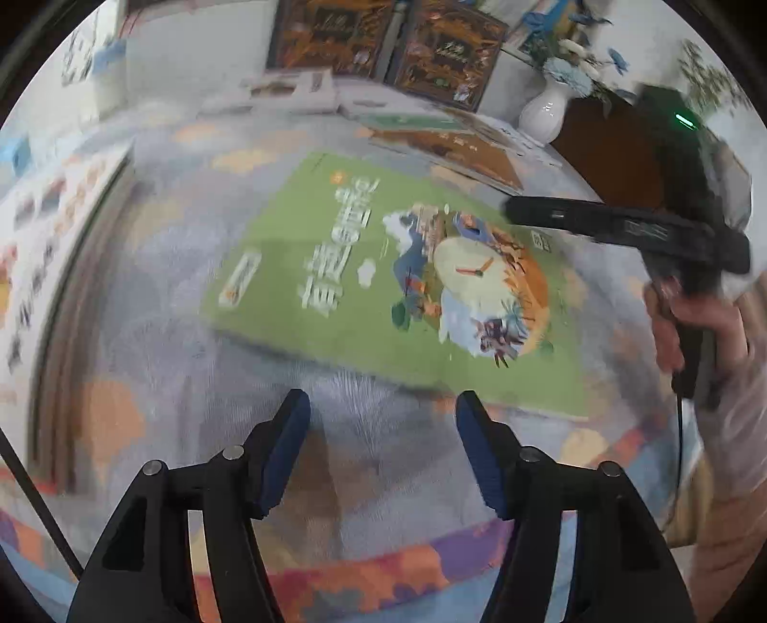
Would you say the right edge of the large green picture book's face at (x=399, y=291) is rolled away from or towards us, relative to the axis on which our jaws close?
Away.

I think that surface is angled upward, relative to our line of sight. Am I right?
Yes.

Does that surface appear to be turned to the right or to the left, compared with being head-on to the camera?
Right.

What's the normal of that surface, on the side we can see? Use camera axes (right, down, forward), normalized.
x=0.26, y=-0.52, z=-0.82

